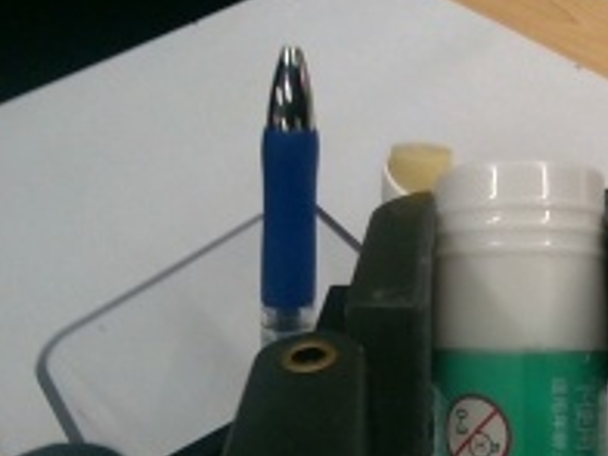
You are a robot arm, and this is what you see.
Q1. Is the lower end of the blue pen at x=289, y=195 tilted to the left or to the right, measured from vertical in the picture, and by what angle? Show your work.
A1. Ends: lower x=285, y=342; upper x=293, y=47
Result: left by 2°

